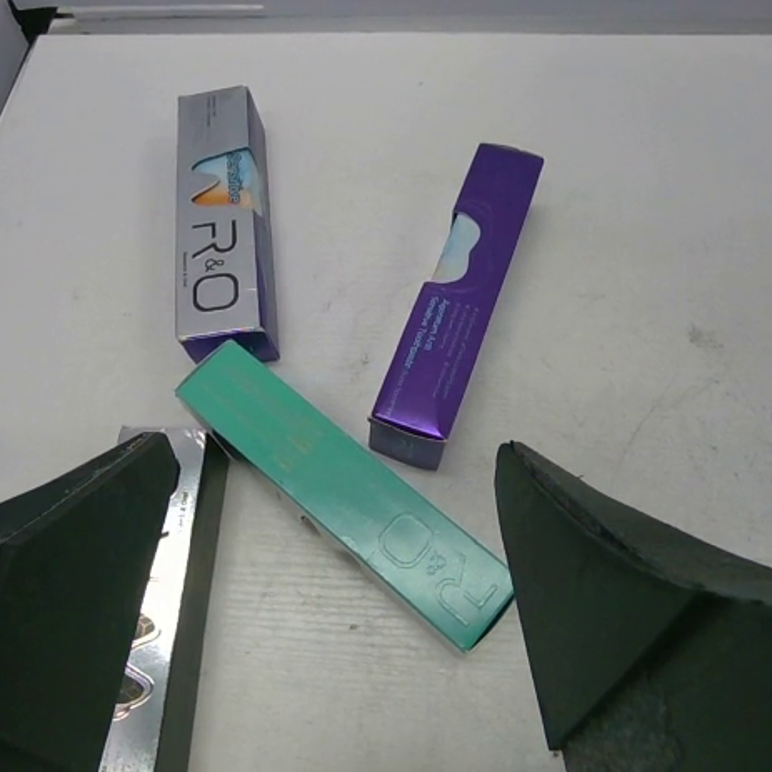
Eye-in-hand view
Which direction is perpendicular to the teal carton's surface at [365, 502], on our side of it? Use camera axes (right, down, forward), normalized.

(-0.05, -0.39, -0.92)

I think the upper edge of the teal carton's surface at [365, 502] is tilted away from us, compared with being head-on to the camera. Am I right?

yep

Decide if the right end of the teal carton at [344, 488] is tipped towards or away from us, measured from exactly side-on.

towards

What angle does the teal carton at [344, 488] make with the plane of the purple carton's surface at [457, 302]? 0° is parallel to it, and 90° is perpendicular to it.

1 degree

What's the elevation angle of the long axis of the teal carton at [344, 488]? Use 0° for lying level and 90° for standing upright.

0 degrees

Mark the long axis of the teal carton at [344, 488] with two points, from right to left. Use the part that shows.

[496, 621] and [200, 362]

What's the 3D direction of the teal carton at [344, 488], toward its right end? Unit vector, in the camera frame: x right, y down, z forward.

(0.75, 0.59, -0.29)

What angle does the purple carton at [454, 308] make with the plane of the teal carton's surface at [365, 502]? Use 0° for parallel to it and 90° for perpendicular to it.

2 degrees

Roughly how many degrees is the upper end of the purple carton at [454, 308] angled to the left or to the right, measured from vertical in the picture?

right by 21 degrees

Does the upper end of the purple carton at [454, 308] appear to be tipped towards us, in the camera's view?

nope

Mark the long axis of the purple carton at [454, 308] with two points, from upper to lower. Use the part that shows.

[516, 148] and [395, 458]

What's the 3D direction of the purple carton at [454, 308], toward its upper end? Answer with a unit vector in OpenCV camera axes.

(0.35, -0.85, 0.39)

